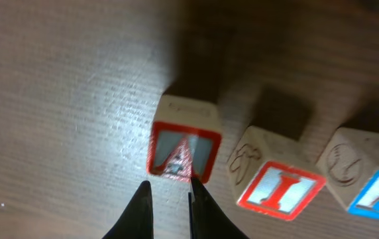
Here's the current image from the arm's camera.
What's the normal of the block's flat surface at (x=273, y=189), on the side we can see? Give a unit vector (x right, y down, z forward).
[0.01, 0.43, -0.90]
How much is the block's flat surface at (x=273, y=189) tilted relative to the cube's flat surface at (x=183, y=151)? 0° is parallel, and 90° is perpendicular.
1 degree
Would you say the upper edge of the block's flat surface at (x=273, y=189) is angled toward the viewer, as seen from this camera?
Yes
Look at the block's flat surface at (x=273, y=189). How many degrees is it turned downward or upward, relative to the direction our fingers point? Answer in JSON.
{"direction": "down", "degrees": 1}
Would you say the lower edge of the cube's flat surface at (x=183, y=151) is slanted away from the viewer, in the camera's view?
Yes
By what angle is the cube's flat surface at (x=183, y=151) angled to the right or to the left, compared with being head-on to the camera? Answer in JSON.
{"direction": "left", "degrees": 1}
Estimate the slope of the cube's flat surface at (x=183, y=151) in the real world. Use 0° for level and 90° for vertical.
2 degrees
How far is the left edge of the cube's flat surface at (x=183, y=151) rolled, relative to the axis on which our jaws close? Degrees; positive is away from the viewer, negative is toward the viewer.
5
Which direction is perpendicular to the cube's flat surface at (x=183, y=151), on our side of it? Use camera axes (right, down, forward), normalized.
[0.01, 0.41, -0.91]
